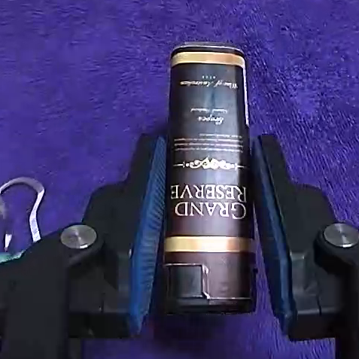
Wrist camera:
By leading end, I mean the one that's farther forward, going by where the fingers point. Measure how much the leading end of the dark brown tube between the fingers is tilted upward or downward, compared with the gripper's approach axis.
Upward by 42 degrees.

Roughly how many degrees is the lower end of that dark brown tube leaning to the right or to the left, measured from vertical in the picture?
To the right by 1 degree.

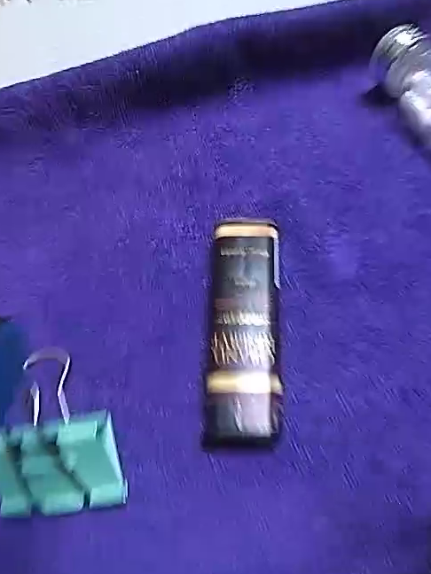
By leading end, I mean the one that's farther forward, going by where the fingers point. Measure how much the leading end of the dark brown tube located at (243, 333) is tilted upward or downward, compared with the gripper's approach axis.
Upward by 36 degrees.

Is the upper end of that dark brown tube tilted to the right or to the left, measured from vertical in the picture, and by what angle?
To the right by 2 degrees.

